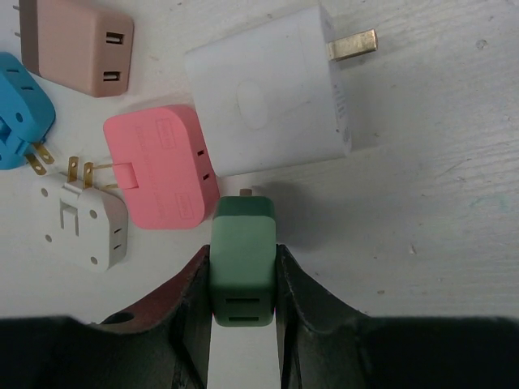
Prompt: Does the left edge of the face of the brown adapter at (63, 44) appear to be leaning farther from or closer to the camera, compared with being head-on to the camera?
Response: farther

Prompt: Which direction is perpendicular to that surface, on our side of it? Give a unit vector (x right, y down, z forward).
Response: [-0.27, 0.35, -0.90]

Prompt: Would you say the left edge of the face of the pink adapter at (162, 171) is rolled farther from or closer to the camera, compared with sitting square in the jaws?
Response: farther

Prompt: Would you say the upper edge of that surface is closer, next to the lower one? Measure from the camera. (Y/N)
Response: Y

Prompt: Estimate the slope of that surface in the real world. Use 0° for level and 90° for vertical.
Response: 0 degrees

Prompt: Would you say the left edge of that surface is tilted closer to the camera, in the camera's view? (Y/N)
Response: N

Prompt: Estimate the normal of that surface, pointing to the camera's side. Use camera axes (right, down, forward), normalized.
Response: [-0.35, 0.33, -0.88]

